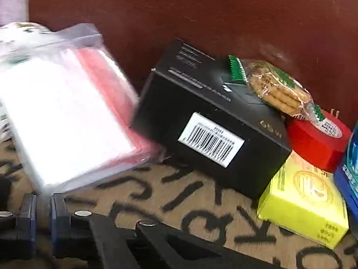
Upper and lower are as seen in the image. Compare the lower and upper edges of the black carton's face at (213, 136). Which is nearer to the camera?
upper
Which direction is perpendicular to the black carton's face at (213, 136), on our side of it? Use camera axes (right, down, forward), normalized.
[-0.21, 0.43, -0.88]
